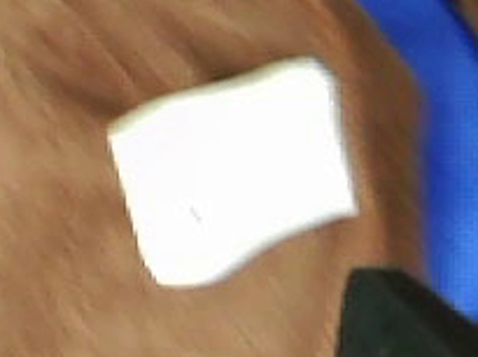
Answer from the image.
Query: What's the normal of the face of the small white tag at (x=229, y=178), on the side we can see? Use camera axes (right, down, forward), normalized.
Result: (0.38, 0.37, -0.85)
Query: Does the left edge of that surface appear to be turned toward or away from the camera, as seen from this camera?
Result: toward
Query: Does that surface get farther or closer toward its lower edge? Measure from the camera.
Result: farther
